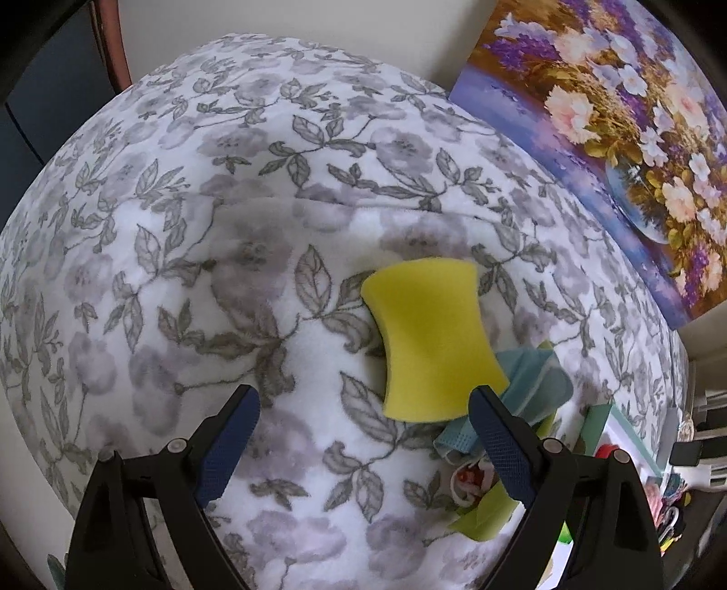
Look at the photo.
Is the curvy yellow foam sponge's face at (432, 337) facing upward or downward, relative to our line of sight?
Up.
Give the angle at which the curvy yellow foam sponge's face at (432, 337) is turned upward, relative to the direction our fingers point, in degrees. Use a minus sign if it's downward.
31
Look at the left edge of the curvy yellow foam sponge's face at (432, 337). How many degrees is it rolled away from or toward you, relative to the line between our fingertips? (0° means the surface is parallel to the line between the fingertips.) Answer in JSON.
{"direction": "none", "degrees": 0}
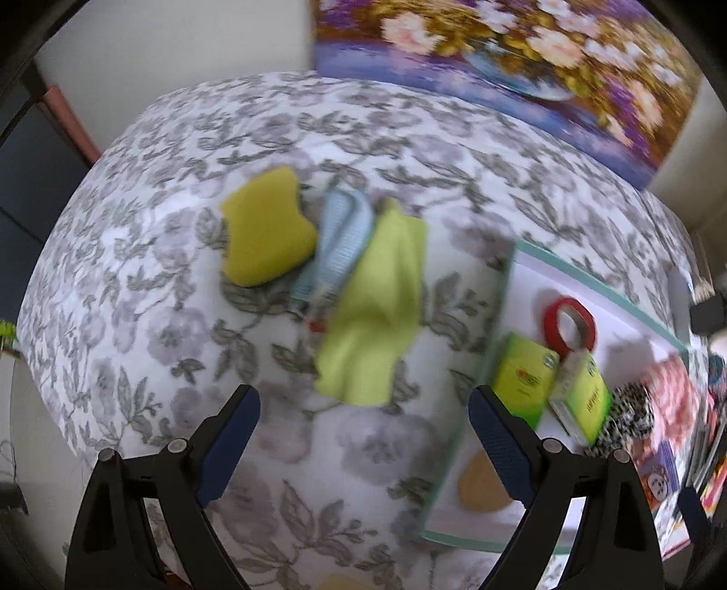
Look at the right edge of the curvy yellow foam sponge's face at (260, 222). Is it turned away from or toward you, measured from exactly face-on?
Toward.
